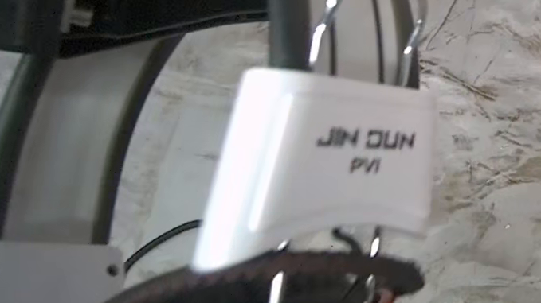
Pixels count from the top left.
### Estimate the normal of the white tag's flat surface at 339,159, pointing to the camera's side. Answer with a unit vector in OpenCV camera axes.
(0.40, 0.04, -0.92)

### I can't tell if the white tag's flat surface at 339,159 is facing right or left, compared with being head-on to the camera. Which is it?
right

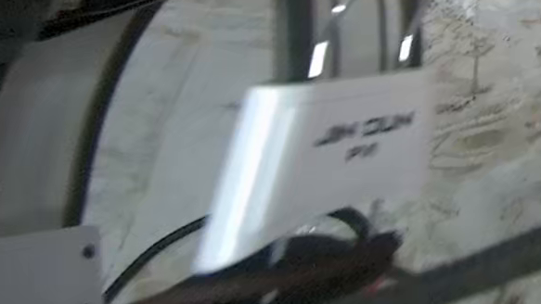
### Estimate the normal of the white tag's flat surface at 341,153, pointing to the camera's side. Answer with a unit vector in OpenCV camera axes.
(0.43, 0.30, -0.85)

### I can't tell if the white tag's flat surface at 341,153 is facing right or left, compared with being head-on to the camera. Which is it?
right

